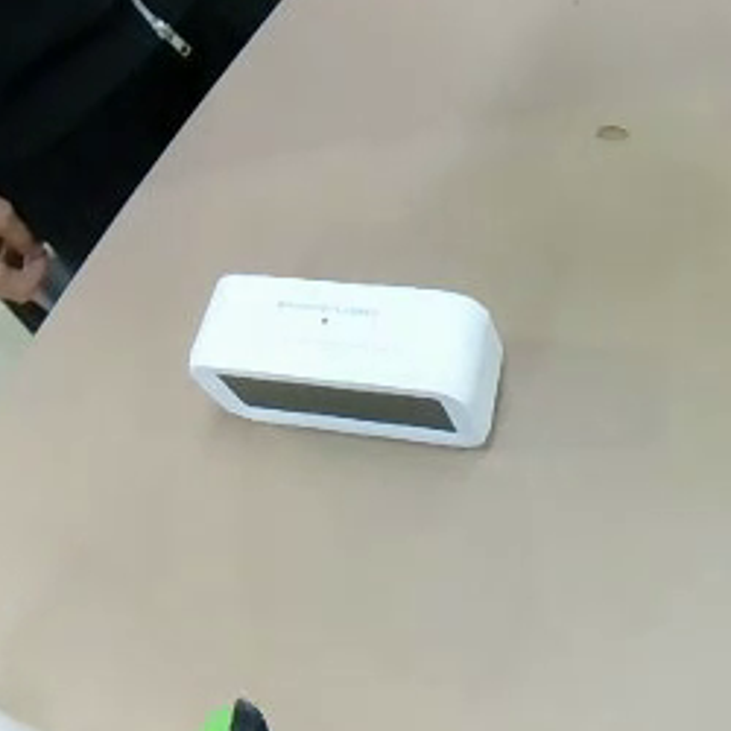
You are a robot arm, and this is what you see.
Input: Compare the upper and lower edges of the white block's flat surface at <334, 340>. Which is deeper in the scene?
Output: upper
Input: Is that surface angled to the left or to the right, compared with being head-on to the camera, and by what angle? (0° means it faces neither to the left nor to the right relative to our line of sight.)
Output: 19 degrees left
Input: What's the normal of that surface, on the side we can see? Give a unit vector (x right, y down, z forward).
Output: x=-0.28, y=-0.37, z=-0.89
